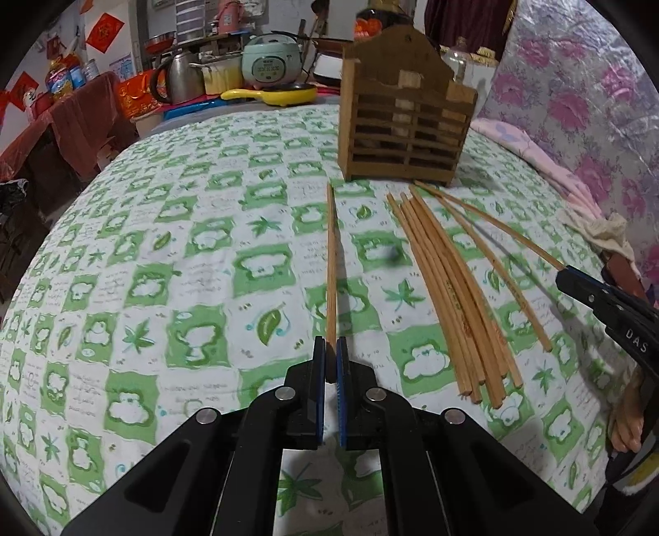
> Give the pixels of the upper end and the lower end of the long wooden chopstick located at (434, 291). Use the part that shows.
(389, 193) and (468, 394)
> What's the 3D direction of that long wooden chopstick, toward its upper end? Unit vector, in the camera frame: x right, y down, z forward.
[-0.10, -0.75, 0.65]
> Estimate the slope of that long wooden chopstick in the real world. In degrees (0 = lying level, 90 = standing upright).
0 degrees
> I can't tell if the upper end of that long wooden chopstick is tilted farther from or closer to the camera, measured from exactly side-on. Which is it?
farther from the camera
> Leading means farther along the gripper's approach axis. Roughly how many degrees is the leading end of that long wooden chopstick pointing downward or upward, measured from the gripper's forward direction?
upward by 37 degrees
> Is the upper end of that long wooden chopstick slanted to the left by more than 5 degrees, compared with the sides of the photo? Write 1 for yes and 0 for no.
1
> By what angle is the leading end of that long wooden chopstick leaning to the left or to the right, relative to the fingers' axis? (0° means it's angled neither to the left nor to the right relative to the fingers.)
to the left by 7 degrees
